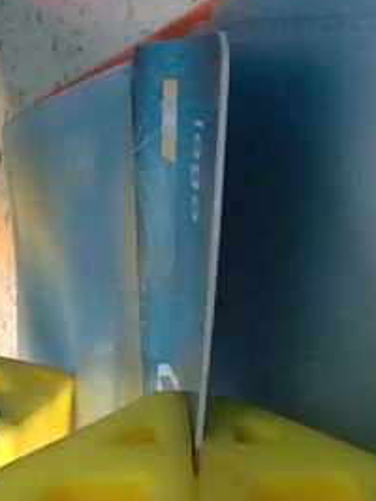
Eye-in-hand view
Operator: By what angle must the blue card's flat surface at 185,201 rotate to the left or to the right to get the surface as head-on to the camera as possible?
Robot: turn it 48° right
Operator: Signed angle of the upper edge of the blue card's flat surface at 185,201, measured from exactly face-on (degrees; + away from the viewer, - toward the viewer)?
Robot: -4
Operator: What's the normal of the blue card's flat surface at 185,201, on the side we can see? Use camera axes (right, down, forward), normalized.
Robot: [-0.74, 0.10, -0.66]
